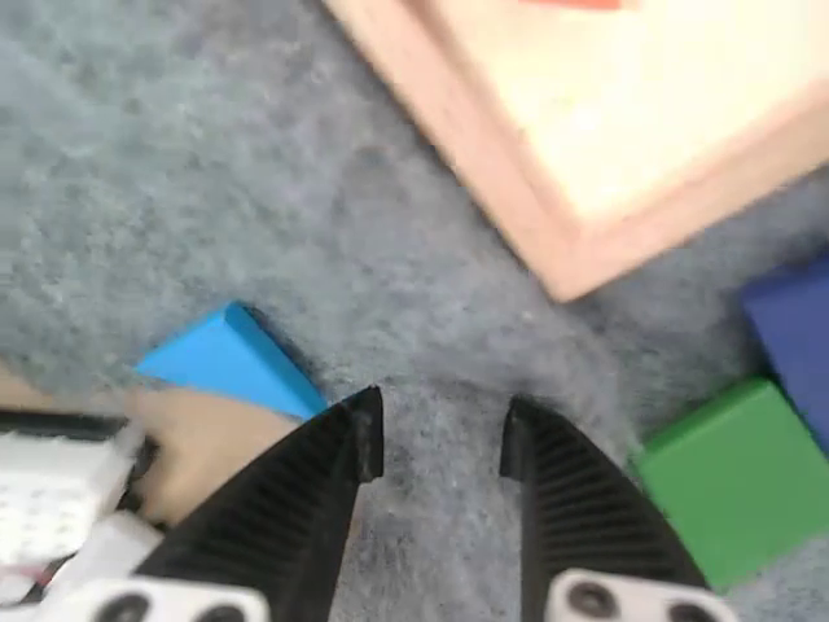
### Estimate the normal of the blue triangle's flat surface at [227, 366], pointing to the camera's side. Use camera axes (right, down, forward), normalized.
x=-0.17, y=0.58, z=-0.80

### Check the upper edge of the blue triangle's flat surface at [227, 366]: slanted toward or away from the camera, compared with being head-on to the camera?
toward

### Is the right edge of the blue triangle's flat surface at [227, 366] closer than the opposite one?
yes

